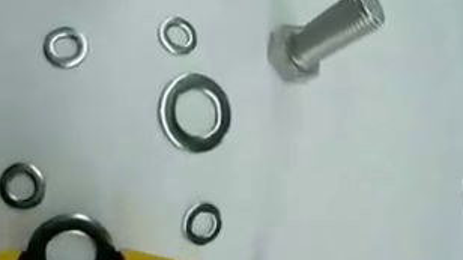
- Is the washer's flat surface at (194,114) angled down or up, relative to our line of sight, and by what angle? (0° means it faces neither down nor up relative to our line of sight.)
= Up by 13°.
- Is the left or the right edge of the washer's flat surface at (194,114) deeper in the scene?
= Right.
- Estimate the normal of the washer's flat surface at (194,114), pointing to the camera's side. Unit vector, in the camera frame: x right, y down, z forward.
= (0.50, -0.16, -0.85)
